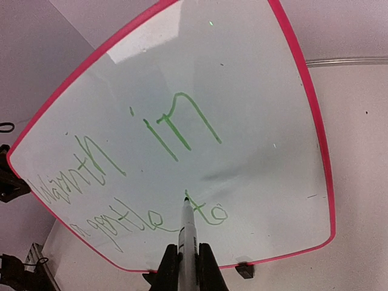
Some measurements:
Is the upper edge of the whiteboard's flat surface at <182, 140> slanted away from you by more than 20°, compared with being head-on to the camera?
no
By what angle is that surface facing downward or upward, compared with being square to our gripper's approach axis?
7° down
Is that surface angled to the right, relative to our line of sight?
no
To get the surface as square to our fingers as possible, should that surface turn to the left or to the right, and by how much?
turn it 10° right
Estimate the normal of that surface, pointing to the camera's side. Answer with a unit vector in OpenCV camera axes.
x=-0.15, y=0.53, z=-0.83
